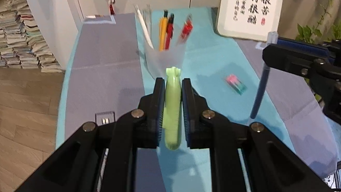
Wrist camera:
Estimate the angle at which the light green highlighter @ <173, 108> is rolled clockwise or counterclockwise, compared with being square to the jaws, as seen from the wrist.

1° counterclockwise

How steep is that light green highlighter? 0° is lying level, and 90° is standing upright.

24°

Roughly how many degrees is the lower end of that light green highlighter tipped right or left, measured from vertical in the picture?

1° right

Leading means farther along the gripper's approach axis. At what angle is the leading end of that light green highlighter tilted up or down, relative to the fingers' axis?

52° up

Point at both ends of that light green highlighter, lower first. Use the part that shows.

<173, 150> and <172, 67>

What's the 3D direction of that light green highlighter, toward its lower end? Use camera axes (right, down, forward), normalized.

x=0.00, y=1.00, z=-0.06

